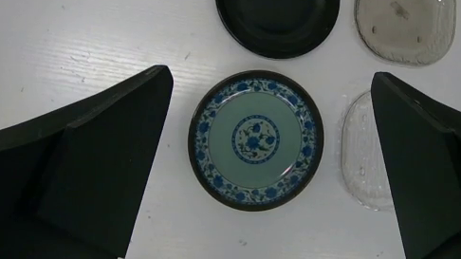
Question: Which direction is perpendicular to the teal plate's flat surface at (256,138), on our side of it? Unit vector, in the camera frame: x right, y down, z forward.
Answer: (0.10, 0.10, -0.99)

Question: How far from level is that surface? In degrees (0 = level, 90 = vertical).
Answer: 1 deg

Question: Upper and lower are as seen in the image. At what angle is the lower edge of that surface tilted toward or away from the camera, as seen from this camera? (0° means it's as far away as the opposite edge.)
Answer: away by 7 deg

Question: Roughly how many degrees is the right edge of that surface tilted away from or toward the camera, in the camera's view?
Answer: away by 9 deg

